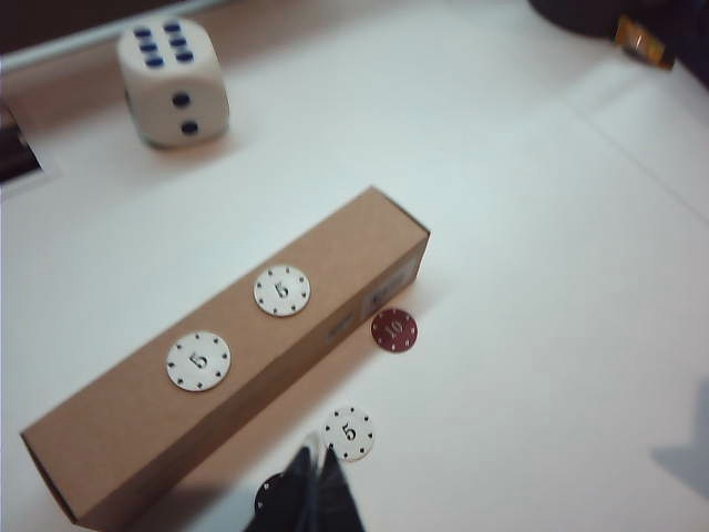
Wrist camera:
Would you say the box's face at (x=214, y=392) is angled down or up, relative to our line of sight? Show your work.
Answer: Normal (right, down, forward): x=0.09, y=-0.50, z=-0.86
Result: Up.
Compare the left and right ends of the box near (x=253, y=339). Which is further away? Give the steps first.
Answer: Ends: left (x=56, y=502); right (x=410, y=209)
Axis, right to left (right, down, forward): x=-0.70, y=0.59, z=-0.41
Result: Right.
